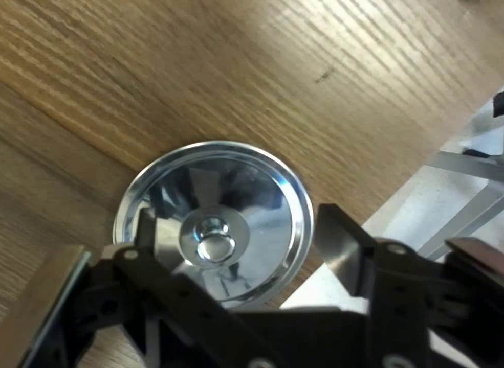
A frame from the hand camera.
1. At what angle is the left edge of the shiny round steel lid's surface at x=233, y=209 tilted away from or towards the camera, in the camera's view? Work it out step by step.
Normal (right, down, forward): (0.19, 0.31, -0.93)
Result: 9 degrees towards the camera
